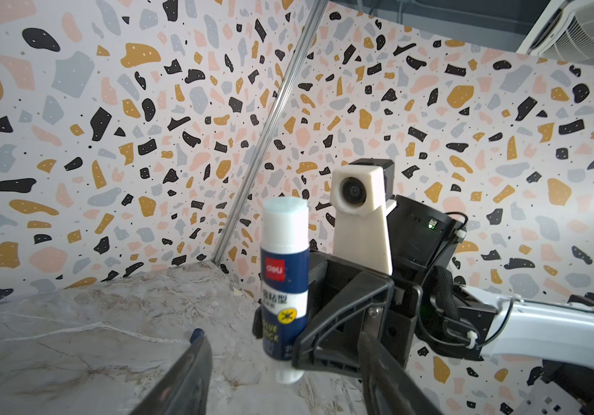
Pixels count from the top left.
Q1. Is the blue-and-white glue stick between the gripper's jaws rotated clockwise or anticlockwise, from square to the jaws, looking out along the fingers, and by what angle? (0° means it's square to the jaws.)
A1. 2 degrees clockwise

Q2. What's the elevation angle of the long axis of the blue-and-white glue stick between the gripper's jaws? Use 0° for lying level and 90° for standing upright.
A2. 66 degrees

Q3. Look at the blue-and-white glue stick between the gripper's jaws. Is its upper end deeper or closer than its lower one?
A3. closer

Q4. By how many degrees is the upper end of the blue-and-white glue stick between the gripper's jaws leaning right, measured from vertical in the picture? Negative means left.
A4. 2

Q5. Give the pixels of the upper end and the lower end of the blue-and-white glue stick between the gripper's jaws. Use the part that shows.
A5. (286, 196) and (280, 383)

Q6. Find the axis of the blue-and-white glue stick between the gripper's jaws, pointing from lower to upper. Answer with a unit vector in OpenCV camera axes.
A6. x=0.04, y=-0.98, z=-0.20

